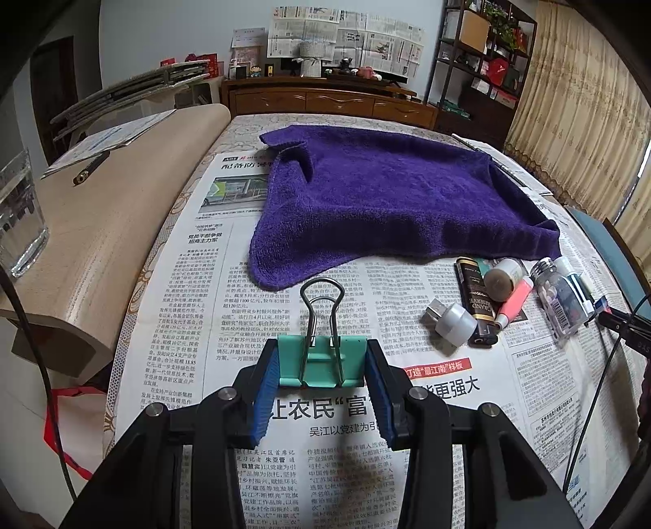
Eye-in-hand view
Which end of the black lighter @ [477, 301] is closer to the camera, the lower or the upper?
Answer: lower
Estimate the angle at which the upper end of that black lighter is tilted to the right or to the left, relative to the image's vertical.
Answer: left by 17 degrees
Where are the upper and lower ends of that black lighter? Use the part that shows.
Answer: [462, 256] and [489, 346]
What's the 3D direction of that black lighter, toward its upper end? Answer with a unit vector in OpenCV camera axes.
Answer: x=0.09, y=-0.72, z=0.69
